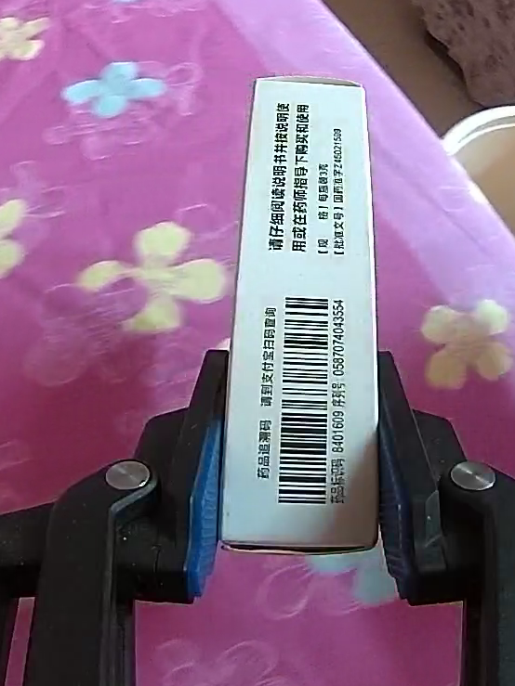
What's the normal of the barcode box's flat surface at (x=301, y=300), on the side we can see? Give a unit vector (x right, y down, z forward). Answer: (-0.01, -0.32, -0.95)
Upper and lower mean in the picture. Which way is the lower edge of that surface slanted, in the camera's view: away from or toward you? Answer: toward
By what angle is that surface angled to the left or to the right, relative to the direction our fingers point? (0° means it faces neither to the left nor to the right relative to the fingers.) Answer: right by 3°
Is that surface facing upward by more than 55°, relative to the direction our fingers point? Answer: no
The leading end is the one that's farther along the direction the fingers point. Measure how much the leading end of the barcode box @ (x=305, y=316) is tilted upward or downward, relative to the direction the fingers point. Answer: up by 45°
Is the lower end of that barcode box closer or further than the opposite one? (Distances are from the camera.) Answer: closer
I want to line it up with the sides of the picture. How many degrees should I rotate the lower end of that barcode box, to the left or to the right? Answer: turn it right by 1°
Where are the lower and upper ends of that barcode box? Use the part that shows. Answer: (x=300, y=554) and (x=308, y=77)
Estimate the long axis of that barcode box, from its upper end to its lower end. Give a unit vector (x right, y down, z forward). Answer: (-0.05, 0.95, -0.31)
